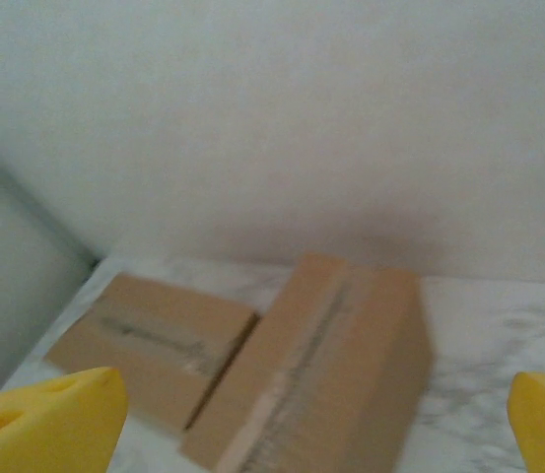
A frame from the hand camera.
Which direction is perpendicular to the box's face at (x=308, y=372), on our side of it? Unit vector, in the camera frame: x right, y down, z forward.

[-0.36, -0.67, -0.65]

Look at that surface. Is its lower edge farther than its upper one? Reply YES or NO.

NO

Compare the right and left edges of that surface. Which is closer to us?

the right edge

